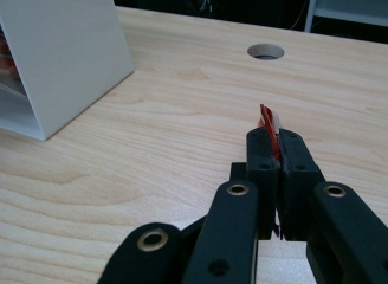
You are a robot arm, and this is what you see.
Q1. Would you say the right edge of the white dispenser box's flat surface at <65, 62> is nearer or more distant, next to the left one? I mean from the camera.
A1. More distant.

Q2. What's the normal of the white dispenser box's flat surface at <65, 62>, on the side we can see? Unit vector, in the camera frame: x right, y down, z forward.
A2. x=0.89, y=0.22, z=-0.40

